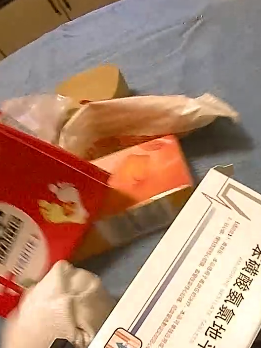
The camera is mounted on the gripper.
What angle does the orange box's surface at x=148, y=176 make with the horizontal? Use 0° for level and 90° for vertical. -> 5 degrees
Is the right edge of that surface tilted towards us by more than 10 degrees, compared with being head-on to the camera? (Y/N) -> Y
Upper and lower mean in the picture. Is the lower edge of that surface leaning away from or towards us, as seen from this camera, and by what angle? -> 36 degrees towards
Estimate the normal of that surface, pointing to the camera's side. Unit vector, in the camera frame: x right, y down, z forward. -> [-0.30, -0.57, -0.76]
